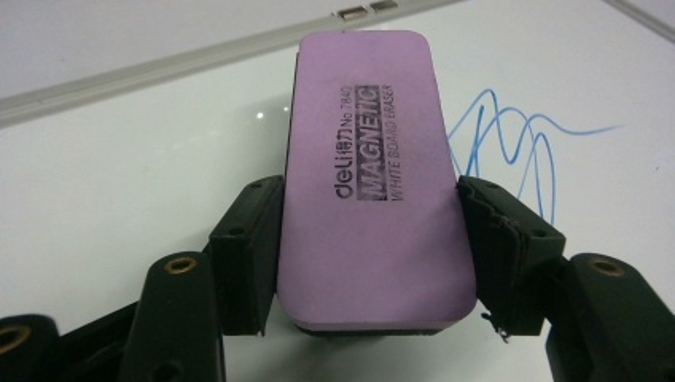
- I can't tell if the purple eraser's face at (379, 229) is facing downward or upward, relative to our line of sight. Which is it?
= Upward
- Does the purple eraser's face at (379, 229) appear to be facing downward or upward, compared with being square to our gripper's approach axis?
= Upward
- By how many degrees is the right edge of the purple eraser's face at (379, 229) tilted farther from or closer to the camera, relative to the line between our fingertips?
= 1 degree farther from the camera
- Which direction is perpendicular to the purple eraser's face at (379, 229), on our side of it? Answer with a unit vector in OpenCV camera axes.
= (0.01, -0.40, -0.91)
